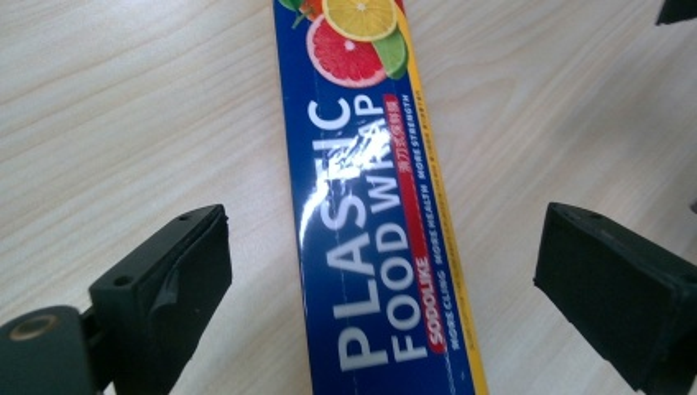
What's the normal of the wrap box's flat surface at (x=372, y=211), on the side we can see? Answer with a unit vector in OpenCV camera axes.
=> x=0.16, y=-0.26, z=-0.95
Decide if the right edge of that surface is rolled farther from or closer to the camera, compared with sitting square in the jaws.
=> Farther
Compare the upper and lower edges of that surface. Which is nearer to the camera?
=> Lower
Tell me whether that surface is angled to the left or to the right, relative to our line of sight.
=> Right
